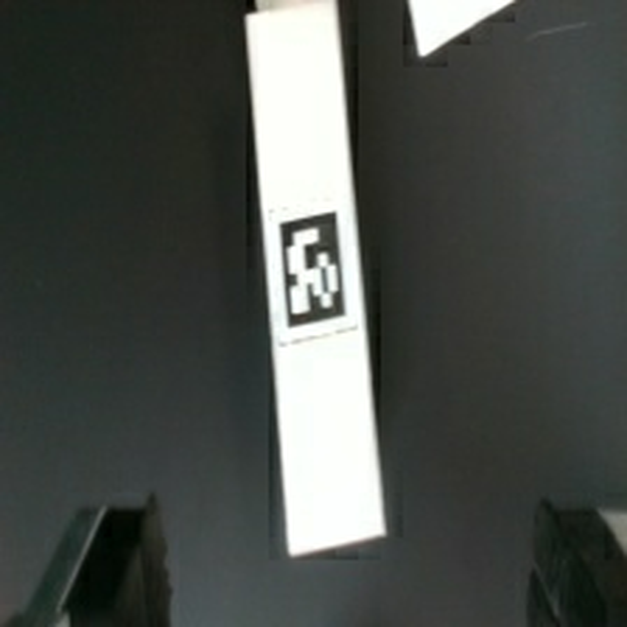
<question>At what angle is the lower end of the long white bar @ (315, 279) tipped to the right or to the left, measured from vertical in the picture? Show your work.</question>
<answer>Ends: lower (333, 547); upper (296, 3)
Result: 4° to the right</answer>
